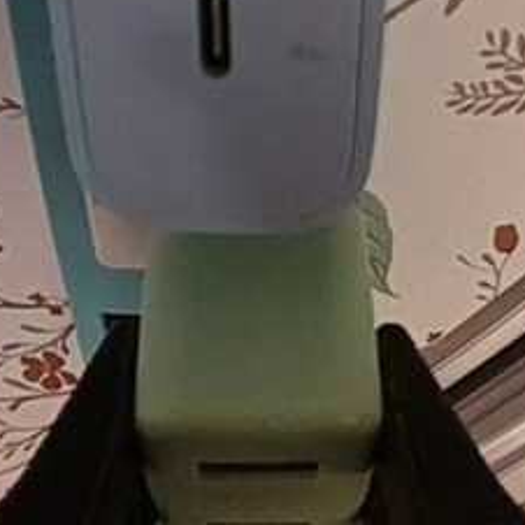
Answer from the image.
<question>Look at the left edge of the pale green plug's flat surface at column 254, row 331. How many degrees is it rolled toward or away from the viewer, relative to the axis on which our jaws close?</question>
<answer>away by 2°</answer>
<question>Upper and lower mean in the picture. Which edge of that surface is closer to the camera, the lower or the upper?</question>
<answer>lower</answer>
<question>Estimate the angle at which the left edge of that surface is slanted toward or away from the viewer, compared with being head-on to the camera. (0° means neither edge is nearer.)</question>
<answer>away by 2°</answer>
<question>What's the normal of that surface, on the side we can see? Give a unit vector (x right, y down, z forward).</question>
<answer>x=-0.02, y=-0.52, z=-0.85</answer>
